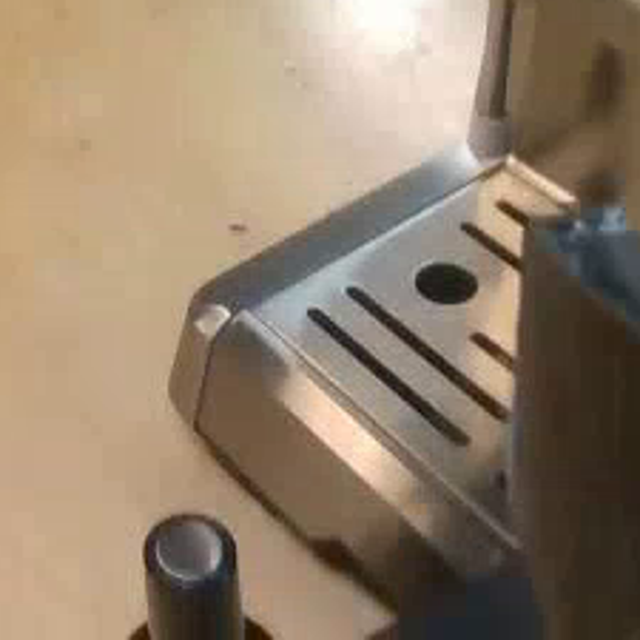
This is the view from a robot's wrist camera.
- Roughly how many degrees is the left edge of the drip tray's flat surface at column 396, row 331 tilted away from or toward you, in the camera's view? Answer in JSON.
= {"direction": "toward", "degrees": 2}
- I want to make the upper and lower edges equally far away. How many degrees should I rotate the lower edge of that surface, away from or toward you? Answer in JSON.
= {"turn": "away", "degrees": 44}
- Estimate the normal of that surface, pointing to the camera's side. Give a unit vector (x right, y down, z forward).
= (0.00, -0.69, -0.72)
